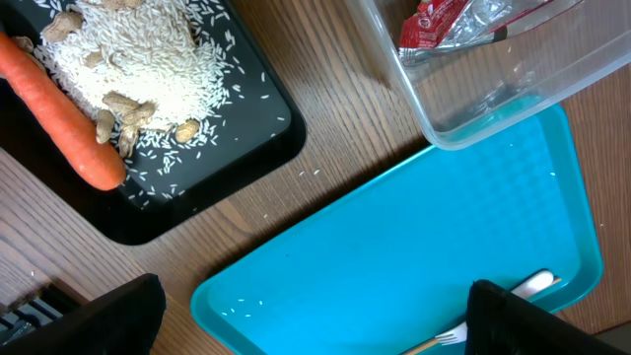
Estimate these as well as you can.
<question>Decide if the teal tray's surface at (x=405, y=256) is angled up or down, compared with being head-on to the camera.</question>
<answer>down</answer>
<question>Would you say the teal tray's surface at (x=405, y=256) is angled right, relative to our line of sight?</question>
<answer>yes</answer>
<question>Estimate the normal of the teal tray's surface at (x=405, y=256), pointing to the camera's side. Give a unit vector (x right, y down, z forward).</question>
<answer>[0.10, 0.44, -0.89]</answer>
